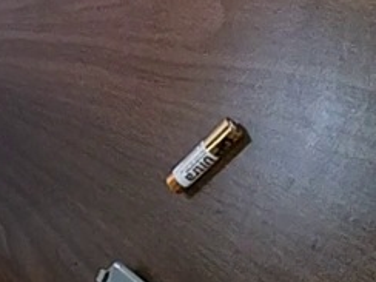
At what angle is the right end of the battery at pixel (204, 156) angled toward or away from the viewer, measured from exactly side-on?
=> 21° toward
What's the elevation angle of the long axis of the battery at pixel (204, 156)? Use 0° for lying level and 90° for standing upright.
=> 2°
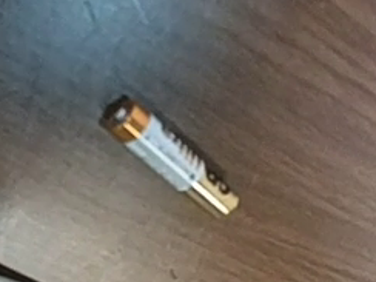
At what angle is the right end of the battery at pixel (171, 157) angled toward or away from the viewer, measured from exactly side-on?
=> 28° away
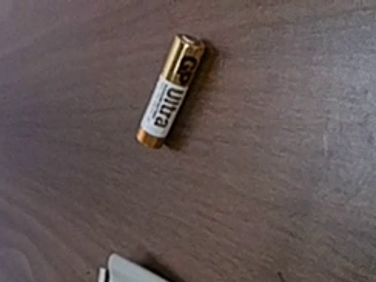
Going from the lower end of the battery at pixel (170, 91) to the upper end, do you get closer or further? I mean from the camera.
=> Closer
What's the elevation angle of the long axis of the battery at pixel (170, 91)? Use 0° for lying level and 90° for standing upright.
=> 2°
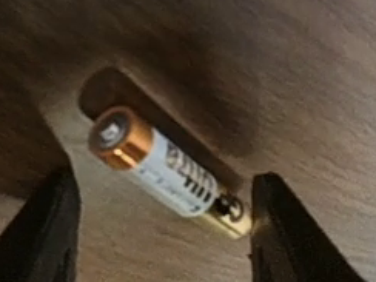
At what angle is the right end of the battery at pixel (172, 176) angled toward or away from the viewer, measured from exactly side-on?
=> 46° away
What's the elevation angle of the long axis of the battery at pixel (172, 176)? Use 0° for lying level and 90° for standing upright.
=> 1°
